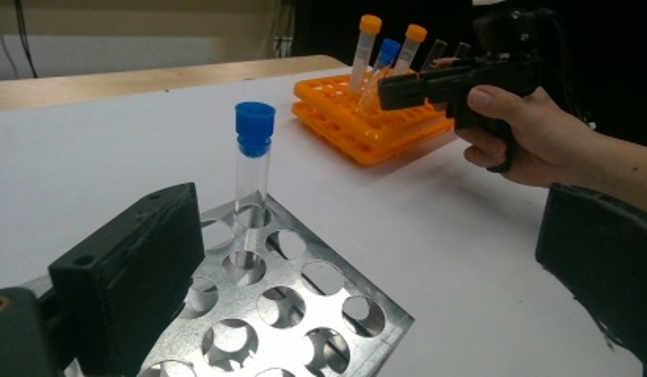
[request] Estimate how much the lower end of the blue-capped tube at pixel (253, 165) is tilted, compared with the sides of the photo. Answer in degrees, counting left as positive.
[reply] 1
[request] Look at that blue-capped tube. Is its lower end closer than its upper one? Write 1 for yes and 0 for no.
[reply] 0
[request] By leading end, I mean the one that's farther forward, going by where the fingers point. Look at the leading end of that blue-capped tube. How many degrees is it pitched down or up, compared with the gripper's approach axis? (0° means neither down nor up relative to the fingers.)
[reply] down by 64 degrees
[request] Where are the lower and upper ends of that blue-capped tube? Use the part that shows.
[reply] (252, 227) and (254, 102)
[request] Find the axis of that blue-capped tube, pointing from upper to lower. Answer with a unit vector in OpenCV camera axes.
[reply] x=-0.15, y=0.71, z=0.68
